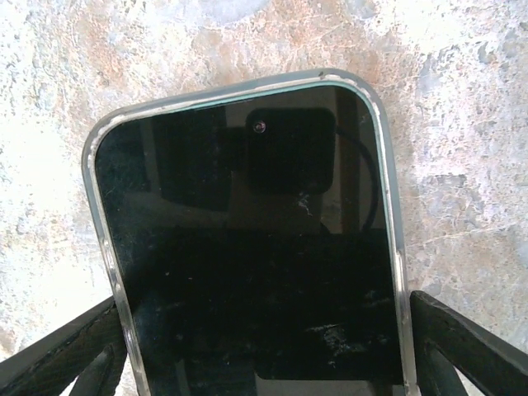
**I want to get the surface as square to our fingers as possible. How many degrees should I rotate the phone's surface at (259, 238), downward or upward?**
turn it 19 degrees downward

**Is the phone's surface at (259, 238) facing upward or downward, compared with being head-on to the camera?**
downward

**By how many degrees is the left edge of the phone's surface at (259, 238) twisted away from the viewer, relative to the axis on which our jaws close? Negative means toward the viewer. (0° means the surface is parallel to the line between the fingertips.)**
0

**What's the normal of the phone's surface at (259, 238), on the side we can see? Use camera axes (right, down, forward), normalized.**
(0.00, 0.15, -0.99)

